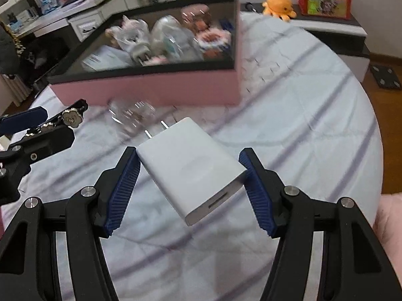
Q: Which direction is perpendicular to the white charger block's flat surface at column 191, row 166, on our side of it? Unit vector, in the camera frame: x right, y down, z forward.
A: x=-0.09, y=-0.53, z=-0.84
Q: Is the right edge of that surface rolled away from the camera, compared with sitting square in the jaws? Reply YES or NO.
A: NO
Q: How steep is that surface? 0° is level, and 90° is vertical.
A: 5°.
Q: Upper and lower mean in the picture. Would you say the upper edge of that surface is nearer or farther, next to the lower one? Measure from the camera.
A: Farther.
